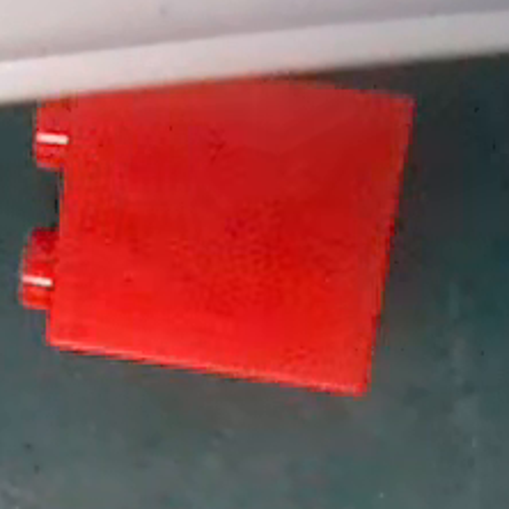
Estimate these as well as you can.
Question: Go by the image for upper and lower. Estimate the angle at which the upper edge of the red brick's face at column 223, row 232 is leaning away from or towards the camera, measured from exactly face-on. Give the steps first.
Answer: Normal (right, down, forward): x=-0.06, y=0.05, z=-1.00
Result: 2 deg towards

